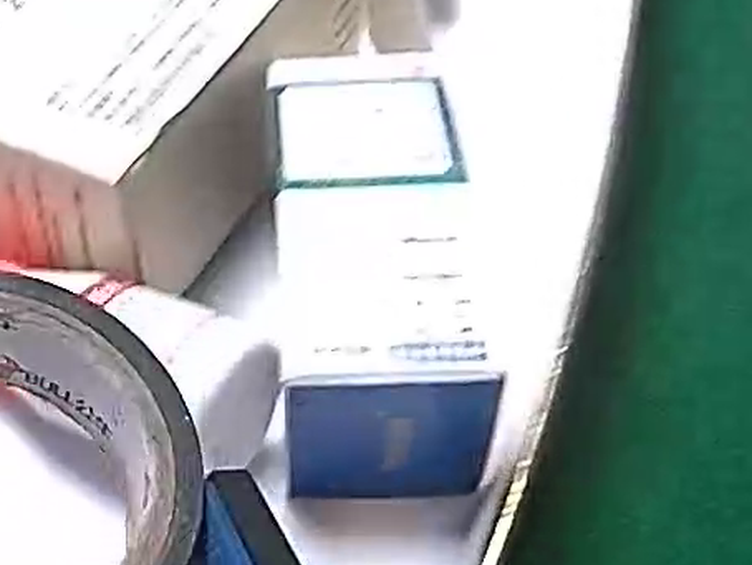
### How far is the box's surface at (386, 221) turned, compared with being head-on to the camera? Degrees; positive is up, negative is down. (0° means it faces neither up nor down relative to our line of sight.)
43

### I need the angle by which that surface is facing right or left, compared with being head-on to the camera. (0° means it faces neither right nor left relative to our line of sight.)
3° right

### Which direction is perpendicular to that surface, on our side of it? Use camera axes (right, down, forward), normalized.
(0.04, -0.64, -0.77)

